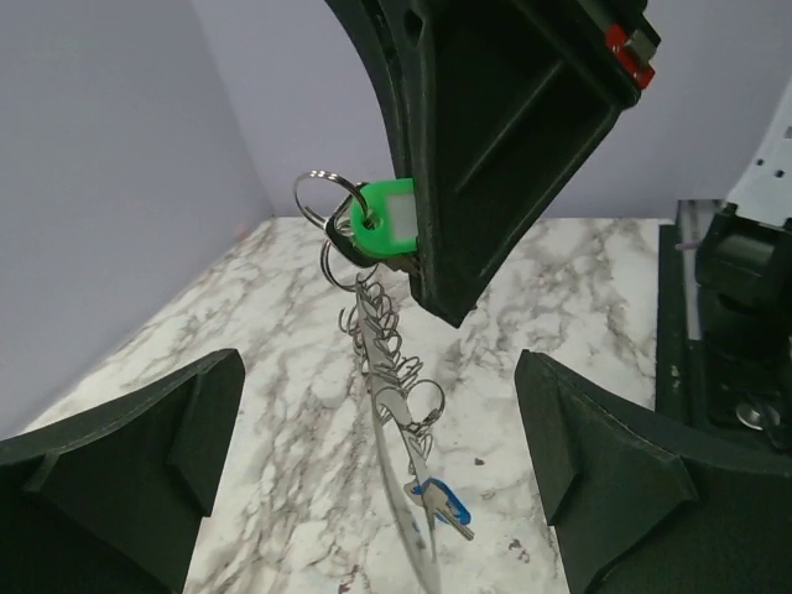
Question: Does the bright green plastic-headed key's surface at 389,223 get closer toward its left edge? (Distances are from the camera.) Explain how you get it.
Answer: Normal (right, down, forward): [0.27, 0.07, -0.96]
Result: yes

